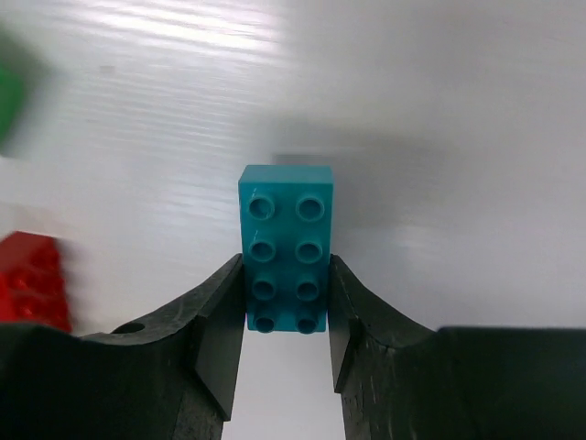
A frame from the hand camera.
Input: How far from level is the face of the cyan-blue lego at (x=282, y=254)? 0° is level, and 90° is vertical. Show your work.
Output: Normal (right, down, forward): x=-0.02, y=0.42, z=-0.91
Up: x=-0.04, y=0.45, z=-0.89
Result: 2°
